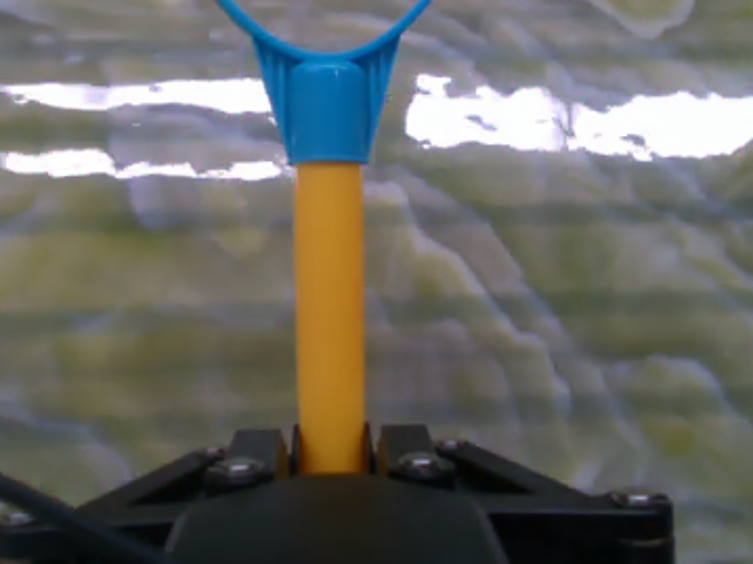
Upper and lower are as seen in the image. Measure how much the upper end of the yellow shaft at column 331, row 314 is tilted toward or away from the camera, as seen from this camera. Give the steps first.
Ends: upper column 327, row 164; lower column 335, row 473
Axis, lower to upper (right, down, forward): [-0.03, -1.00, -0.03]
Result: Toward the camera by 4 degrees.
